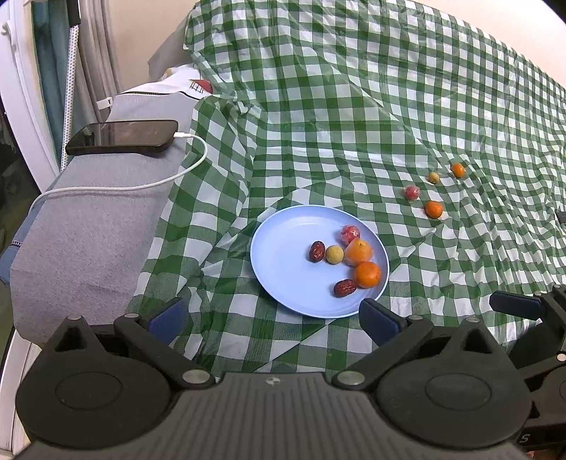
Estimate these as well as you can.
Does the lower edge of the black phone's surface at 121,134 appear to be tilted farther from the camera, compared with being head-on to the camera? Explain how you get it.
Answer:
Normal (right, down, forward): [0.19, -0.65, -0.73]
Result: No.
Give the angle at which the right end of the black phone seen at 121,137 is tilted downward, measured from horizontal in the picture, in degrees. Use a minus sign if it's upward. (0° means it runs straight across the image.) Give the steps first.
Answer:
Ends: right 177,135; left 65,143
Result: -4
